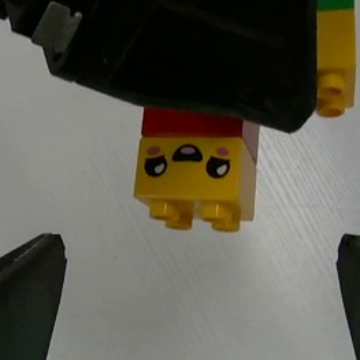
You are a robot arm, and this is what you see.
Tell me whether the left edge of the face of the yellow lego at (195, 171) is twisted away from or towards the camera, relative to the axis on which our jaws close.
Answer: Away from the camera
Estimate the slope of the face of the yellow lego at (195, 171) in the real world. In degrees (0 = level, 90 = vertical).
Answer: 10 degrees
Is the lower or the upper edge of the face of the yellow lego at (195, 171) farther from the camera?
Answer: The upper edge
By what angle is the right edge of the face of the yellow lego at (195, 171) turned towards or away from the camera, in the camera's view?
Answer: 12 degrees towards the camera
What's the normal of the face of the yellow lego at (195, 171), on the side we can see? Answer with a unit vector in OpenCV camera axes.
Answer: [-0.23, -0.18, -0.96]
